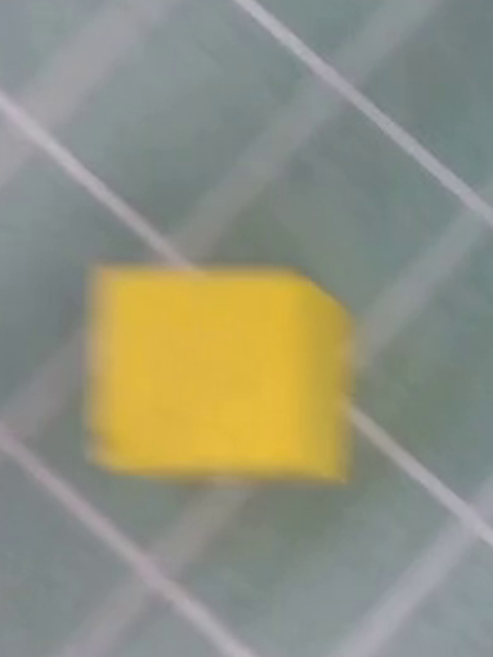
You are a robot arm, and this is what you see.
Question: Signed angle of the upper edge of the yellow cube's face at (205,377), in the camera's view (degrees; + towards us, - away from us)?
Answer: -8

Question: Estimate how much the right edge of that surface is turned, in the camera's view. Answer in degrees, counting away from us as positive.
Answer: -19

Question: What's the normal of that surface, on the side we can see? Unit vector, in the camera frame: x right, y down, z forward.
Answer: [-0.30, -0.16, -0.94]

